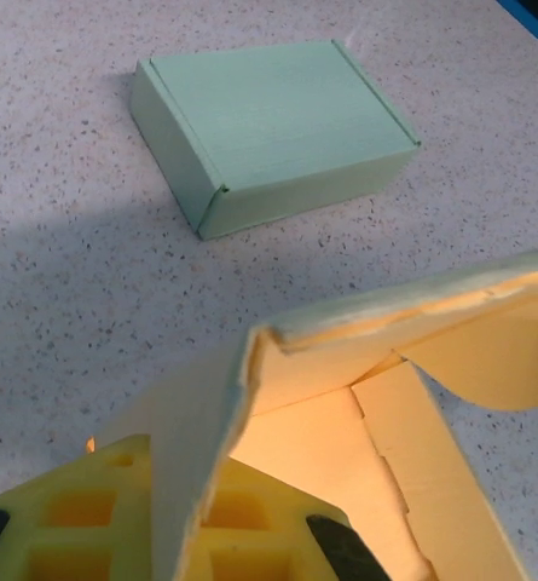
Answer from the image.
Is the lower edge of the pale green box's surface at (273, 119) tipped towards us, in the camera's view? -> yes
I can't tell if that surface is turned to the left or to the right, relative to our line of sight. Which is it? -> to the right
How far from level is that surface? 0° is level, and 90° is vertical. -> 1°
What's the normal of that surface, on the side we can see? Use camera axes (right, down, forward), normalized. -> (0.40, -0.45, -0.80)
